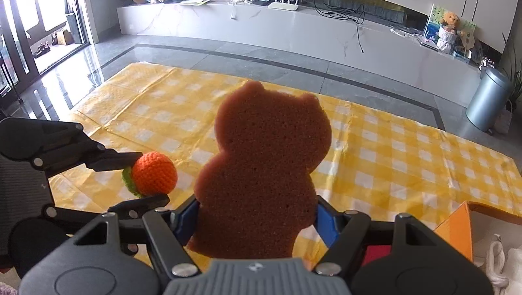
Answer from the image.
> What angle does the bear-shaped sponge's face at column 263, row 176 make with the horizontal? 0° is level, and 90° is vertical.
39°
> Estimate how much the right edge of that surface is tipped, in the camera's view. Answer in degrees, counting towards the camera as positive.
-2
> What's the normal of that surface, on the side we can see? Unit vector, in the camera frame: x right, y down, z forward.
(0.03, -0.09, -1.00)
